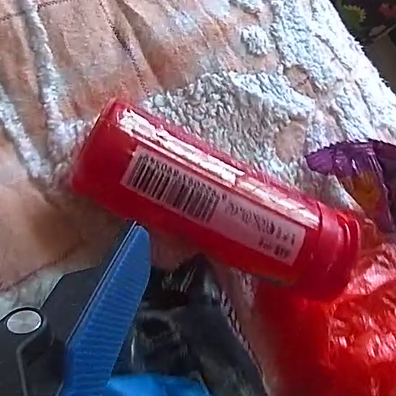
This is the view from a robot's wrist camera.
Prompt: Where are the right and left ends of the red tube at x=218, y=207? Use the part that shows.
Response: x=353, y=270 and x=85, y=137

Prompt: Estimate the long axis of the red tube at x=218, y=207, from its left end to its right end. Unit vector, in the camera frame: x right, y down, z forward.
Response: [0.87, 0.43, 0.23]

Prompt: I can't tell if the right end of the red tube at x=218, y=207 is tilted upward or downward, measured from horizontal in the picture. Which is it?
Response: down

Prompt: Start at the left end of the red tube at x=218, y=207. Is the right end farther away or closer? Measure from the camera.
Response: farther away

